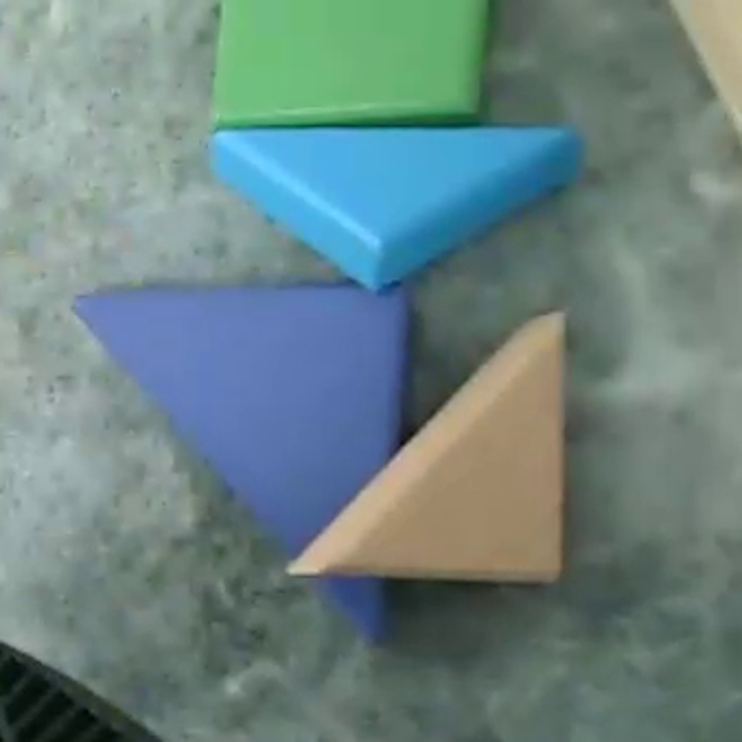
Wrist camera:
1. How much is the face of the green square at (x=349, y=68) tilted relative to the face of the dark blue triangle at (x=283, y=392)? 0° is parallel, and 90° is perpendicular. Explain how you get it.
Normal (right, down, forward): (0.05, -0.18, -0.98)
Other normal: (0.01, -0.20, -0.98)
Result: 3°
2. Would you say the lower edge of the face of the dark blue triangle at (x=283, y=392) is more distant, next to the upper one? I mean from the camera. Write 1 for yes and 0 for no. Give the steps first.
Normal (right, down, forward): (0.01, -0.20, -0.98)
Result: 0
